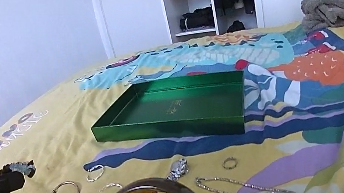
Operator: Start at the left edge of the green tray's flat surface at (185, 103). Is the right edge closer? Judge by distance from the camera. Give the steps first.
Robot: Normal (right, down, forward): x=-0.24, y=-0.88, z=-0.40
Result: yes
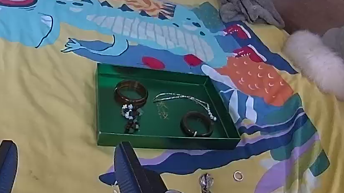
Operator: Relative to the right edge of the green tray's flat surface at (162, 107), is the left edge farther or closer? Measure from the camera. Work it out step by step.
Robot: Normal (right, down, forward): x=0.31, y=-0.75, z=-0.58
Result: closer
